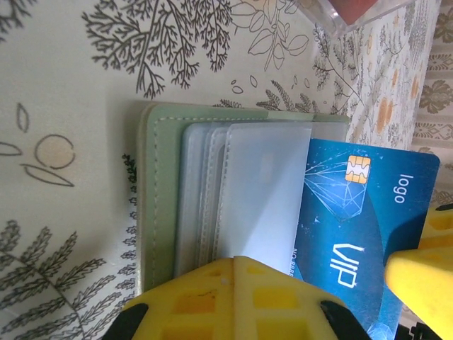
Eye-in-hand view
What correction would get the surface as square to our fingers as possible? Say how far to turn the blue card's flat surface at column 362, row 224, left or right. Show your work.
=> Normal (right, down, forward): (-0.57, 0.10, -0.82)
Fingers: (0.01, -0.43, 0.90)
Result: Turn it right by 35 degrees.
